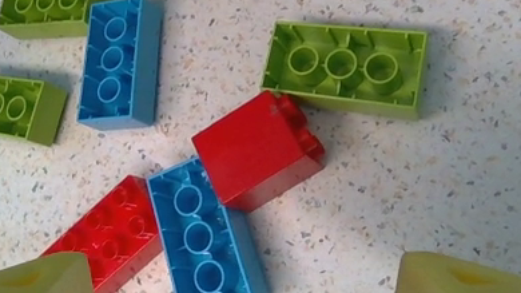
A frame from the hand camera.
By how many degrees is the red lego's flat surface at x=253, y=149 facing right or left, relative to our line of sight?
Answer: Left by 20°.
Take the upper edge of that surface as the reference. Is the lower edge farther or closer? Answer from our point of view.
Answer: Closer.
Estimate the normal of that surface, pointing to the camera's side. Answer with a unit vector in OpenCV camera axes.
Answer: (-0.33, -0.19, -0.92)
